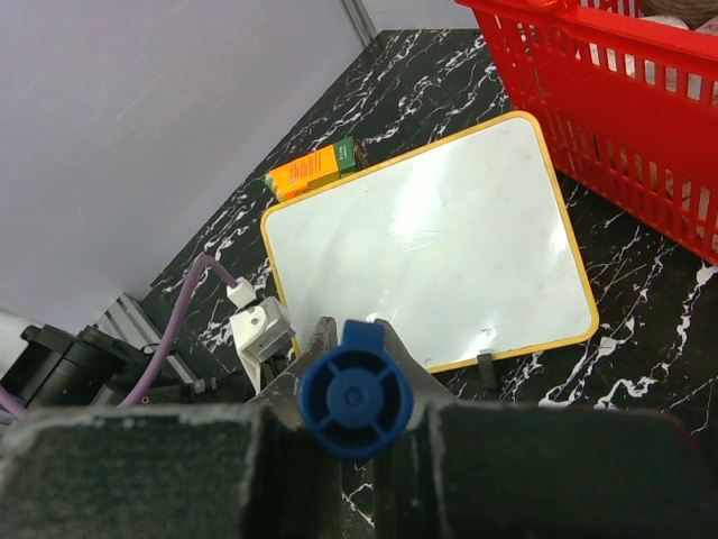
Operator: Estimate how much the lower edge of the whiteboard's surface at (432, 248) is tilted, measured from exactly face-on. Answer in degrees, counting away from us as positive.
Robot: 2
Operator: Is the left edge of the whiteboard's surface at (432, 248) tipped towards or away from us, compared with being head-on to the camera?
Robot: away
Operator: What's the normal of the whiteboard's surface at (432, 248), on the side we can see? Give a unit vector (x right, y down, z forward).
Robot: (-0.36, 0.08, -0.93)
